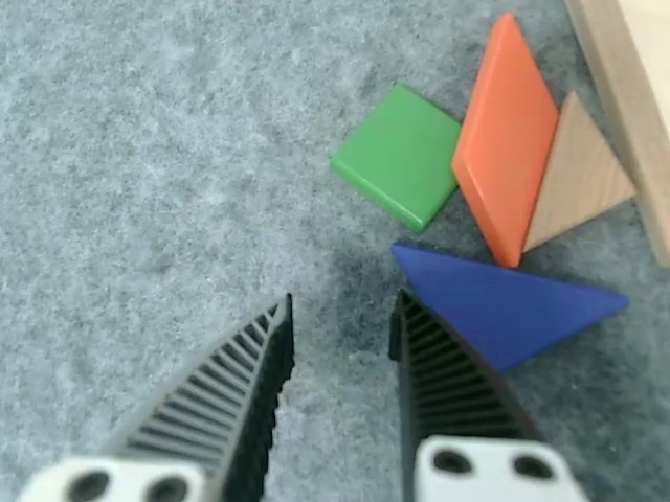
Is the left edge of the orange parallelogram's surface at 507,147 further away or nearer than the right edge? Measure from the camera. Nearer.
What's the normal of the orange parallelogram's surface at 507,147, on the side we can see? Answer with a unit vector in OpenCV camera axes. x=0.41, y=-0.02, z=-0.91
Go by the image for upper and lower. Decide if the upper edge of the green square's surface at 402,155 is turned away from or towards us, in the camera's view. Away.
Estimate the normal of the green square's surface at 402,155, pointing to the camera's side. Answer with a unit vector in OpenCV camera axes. x=-0.14, y=-0.18, z=-0.97
